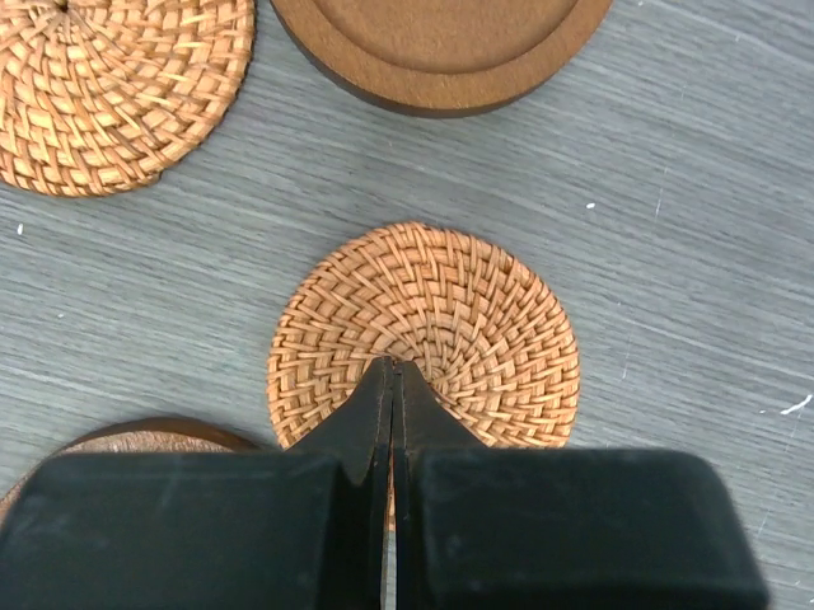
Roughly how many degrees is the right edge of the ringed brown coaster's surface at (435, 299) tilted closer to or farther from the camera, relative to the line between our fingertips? 3 degrees farther
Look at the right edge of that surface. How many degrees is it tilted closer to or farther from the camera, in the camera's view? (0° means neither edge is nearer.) 6 degrees farther
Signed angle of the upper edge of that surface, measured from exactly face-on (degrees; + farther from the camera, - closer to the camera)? -3
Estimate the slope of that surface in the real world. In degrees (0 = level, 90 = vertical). 2 degrees
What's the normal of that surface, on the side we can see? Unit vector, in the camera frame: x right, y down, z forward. x=0.06, y=0.07, z=-1.00
